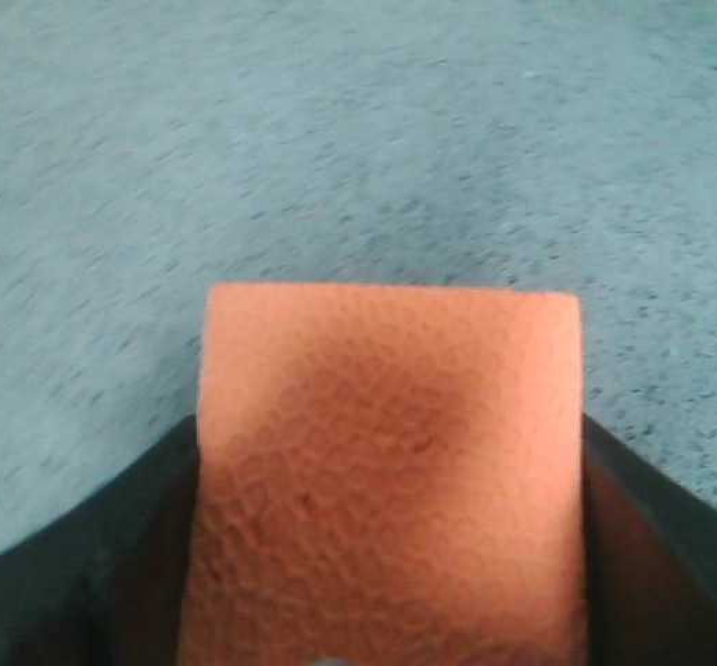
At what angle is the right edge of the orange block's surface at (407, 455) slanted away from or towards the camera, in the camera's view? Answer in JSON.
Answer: {"direction": "none", "degrees": 0}
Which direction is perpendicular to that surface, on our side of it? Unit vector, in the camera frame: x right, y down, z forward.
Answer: (-0.07, -0.26, -0.96)
